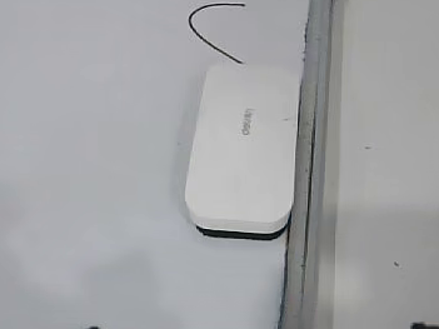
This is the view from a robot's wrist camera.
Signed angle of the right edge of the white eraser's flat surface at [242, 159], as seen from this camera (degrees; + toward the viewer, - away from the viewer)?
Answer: 3
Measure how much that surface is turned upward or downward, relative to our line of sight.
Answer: up by 41 degrees
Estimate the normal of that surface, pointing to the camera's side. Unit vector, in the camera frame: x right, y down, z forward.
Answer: (-0.06, -0.64, -0.76)
